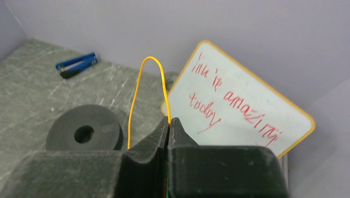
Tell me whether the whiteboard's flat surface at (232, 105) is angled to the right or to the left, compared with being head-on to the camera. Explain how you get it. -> Normal (right, down, forward): [-0.57, 0.14, -0.81]
Result: left
